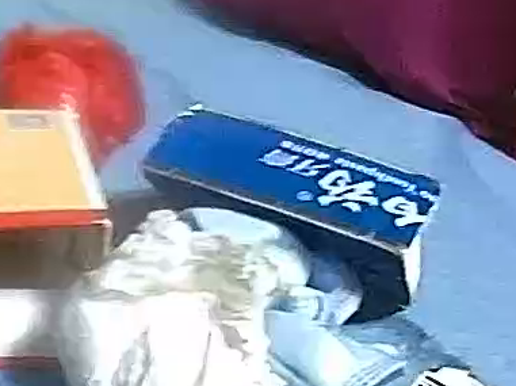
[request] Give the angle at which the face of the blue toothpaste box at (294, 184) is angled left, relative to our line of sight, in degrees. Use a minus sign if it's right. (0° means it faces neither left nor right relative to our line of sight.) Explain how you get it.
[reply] Normal (right, down, forward): x=0.03, y=-0.76, z=-0.64
Result: -5
